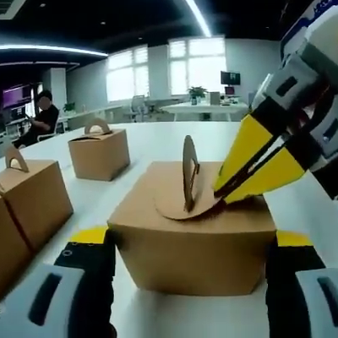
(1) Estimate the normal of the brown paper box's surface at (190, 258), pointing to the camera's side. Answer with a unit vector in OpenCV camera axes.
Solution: (-0.18, 0.40, -0.90)
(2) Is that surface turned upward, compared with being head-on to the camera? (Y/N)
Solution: N
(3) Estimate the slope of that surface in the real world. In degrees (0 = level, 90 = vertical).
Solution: 89 degrees.
